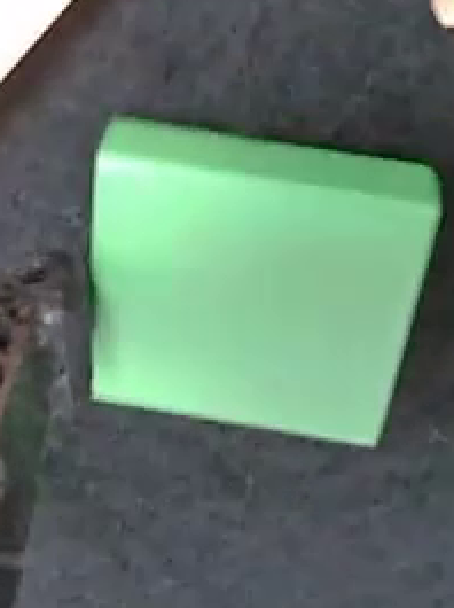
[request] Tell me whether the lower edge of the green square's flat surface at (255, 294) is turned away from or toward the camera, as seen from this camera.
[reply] Away from the camera.
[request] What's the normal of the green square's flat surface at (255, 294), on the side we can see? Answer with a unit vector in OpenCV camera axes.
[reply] x=-0.08, y=0.63, z=-0.77
